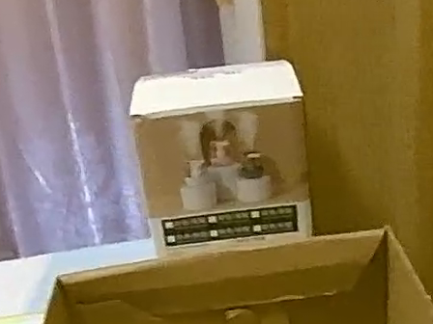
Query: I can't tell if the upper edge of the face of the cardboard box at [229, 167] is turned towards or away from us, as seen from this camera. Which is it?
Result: towards us
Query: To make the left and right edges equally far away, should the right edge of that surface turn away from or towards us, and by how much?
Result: turn it towards us by 3 deg
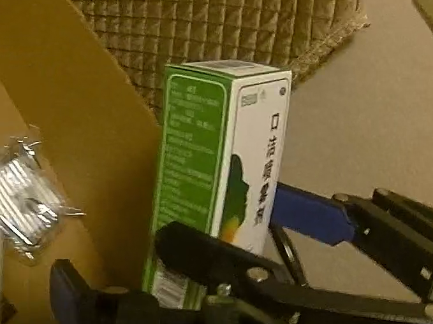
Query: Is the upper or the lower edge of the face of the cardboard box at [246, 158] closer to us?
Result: the upper edge
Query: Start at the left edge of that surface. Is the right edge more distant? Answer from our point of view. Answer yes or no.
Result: yes
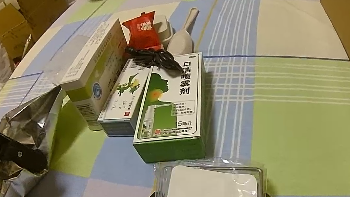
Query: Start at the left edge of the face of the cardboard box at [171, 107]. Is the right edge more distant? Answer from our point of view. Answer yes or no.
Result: no
